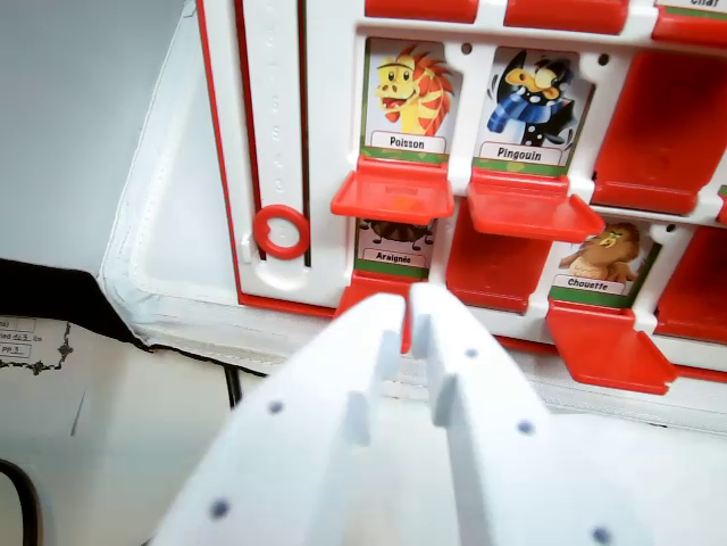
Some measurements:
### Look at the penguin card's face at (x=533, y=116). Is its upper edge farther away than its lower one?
no

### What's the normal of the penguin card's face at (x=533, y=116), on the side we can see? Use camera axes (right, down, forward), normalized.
x=-0.18, y=0.55, z=-0.82

